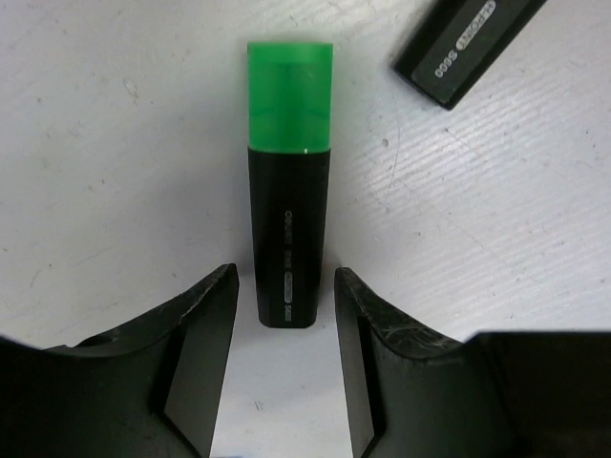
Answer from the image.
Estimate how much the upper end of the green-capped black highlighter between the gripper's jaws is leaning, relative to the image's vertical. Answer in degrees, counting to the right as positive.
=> 0
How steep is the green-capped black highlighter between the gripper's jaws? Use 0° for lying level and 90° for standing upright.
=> 1°
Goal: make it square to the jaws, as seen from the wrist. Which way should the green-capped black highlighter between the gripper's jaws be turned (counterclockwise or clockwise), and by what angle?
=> turn it counterclockwise by 1°
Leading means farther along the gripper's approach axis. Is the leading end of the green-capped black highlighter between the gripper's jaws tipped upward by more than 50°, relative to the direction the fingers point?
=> yes
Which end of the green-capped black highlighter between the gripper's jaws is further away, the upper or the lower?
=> the lower end
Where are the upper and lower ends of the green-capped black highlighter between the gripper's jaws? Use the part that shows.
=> 288,42 and 290,327
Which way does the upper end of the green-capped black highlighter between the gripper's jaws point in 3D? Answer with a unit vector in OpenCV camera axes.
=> x=0.01, y=-0.91, z=-0.41
